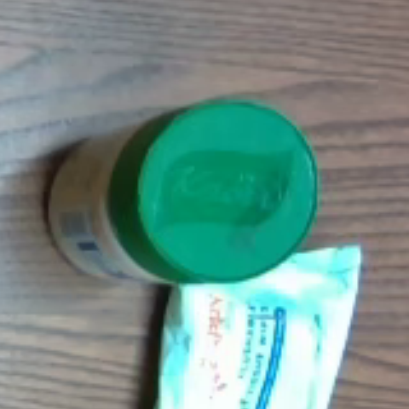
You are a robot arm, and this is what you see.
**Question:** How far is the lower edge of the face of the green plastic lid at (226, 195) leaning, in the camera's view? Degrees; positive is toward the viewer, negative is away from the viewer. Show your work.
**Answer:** Normal (right, down, forward): (0.49, -0.03, -0.87)
Result: 3

